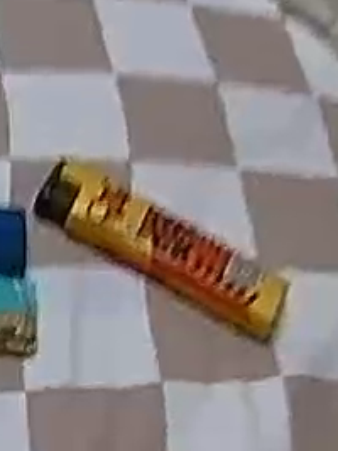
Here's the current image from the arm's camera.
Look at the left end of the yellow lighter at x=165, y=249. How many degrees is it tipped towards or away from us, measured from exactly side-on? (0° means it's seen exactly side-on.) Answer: 1 deg towards.
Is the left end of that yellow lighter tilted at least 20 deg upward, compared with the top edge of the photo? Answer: Yep.
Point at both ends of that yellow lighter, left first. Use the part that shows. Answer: x=44, y=177 and x=282, y=323
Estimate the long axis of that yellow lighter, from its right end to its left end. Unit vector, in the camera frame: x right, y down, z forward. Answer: x=-0.87, y=-0.50, z=-0.01
